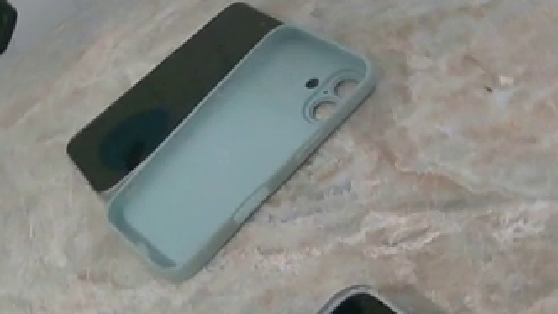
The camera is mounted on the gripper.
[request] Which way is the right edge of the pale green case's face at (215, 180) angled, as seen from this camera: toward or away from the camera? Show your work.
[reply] Normal (right, down, forward): (-0.40, -0.62, -0.68)
Result: toward
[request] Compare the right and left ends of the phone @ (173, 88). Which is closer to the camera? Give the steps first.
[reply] Ends: right (264, 4); left (80, 174)
Axis, left to right (right, down, forward): (0.69, -0.69, 0.21)
Result: left
